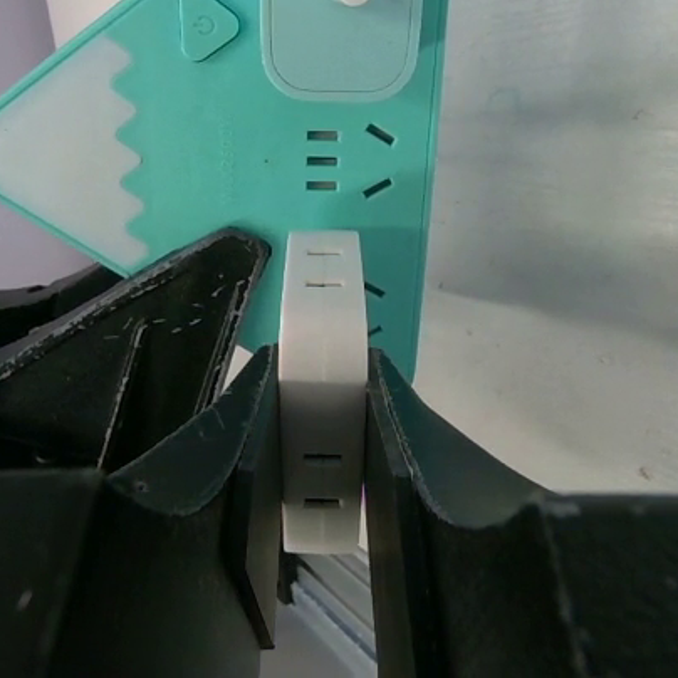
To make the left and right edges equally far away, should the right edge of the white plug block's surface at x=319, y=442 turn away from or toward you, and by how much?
Turn it away from me by 2 degrees.
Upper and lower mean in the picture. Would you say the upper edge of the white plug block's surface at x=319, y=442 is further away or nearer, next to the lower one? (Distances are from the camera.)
Nearer.
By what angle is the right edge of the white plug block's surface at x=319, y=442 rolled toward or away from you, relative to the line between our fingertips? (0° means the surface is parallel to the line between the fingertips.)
0 degrees.
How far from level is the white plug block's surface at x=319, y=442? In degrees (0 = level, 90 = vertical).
54 degrees.
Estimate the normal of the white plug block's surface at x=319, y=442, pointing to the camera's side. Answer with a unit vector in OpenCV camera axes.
[0.00, 0.44, -0.90]
